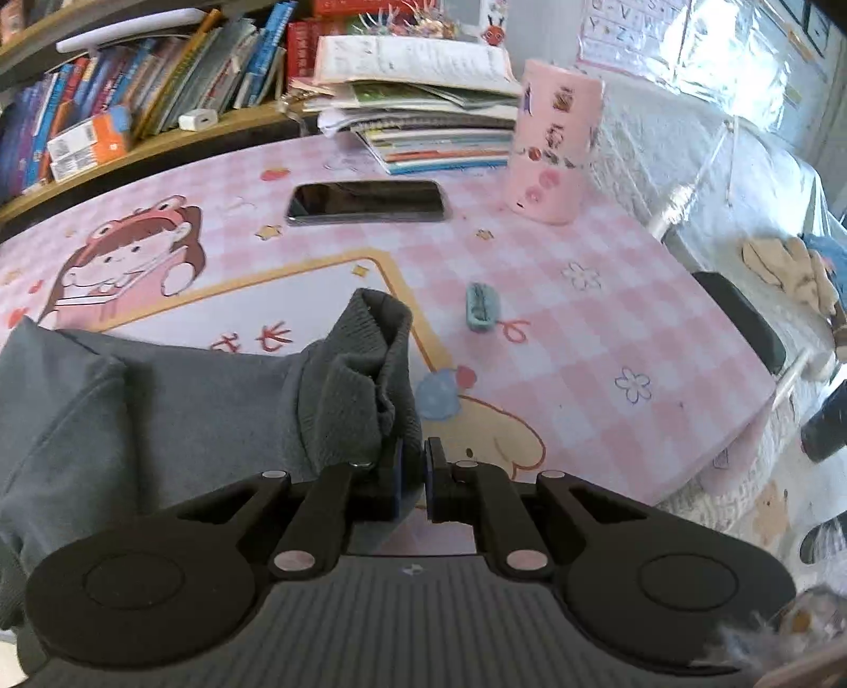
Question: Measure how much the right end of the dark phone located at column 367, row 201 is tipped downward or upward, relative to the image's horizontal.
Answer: up by 1 degree

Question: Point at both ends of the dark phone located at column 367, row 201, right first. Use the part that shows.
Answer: column 449, row 202 and column 285, row 205

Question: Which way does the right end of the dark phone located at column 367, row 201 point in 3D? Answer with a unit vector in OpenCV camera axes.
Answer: [0.99, -0.02, 0.10]

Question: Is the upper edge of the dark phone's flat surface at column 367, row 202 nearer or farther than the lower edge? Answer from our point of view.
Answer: farther

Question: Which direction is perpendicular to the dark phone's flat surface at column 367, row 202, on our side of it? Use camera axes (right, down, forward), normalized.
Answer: [0.07, -0.62, -0.78]

